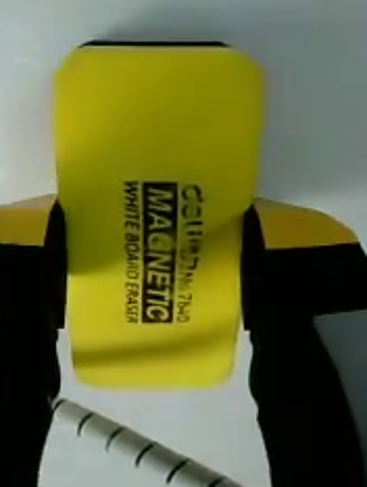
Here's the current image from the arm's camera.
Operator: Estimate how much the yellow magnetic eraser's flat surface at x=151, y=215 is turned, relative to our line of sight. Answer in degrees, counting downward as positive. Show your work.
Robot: Normal (right, down, forward): [0.06, 0.45, -0.89]
Result: 23
